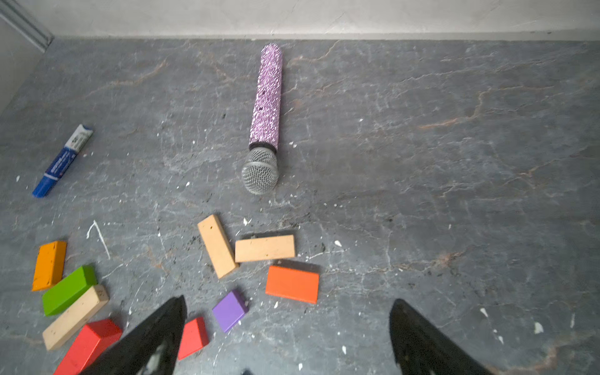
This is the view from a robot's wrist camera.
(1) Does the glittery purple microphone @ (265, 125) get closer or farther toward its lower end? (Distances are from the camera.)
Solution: closer
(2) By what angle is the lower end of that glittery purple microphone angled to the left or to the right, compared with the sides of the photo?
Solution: 7 degrees to the left
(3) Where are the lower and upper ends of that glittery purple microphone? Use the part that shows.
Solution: (257, 194) and (274, 43)
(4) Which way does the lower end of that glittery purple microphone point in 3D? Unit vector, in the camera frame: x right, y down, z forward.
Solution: [-0.04, 0.92, -0.39]
